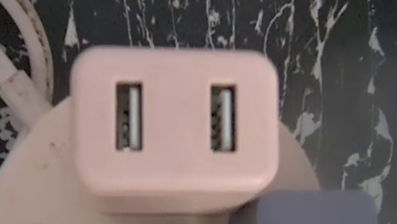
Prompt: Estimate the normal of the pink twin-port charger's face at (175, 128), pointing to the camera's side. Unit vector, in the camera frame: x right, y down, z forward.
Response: x=0.08, y=-0.29, z=-0.95

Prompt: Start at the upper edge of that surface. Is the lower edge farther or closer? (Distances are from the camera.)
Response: Closer

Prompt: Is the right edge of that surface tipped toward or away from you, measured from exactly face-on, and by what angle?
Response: Away from me by 2 degrees

